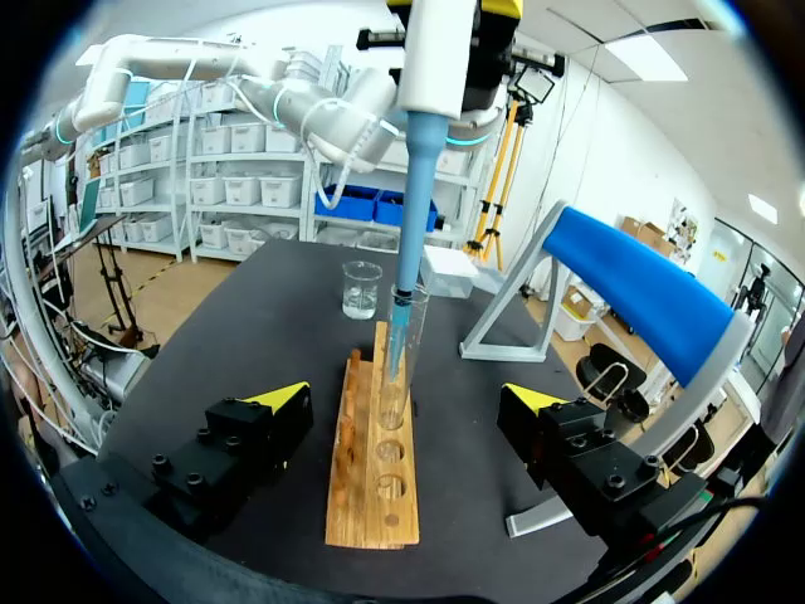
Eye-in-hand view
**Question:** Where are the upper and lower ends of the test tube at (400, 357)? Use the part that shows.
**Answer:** (412, 284) and (387, 429)

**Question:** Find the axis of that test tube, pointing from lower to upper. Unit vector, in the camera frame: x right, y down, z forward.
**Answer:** (0.13, -0.84, -0.53)

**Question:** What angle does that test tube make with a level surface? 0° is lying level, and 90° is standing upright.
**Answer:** 87 degrees

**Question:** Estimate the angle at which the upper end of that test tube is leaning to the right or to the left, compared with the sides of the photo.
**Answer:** Right by 10 degrees

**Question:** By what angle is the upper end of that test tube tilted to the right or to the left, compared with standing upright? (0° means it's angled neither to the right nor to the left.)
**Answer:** Left by 3 degrees

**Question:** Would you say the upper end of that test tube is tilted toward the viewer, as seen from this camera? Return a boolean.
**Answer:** True

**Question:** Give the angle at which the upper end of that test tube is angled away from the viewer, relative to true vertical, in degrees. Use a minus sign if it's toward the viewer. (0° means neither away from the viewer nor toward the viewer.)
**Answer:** -1

